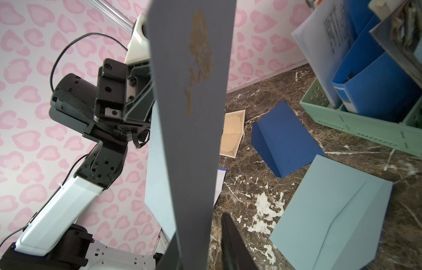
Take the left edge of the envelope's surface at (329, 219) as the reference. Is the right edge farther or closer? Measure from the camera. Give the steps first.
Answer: Normal (right, down, forward): x=-0.75, y=-0.42, z=-0.50
Result: closer
